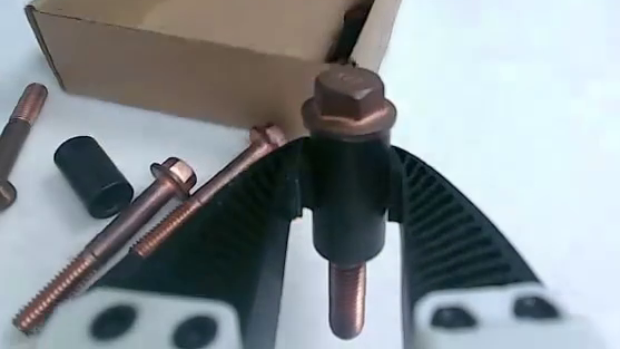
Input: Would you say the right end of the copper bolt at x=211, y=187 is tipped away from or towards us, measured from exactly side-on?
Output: Away from us.
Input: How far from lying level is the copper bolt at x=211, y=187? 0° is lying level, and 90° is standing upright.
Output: 5 deg.
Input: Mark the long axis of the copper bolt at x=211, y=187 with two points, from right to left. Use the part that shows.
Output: x=278, y=128 and x=135, y=255
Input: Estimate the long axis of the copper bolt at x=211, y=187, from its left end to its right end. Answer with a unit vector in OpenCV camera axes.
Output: [0.64, -0.65, 0.42]
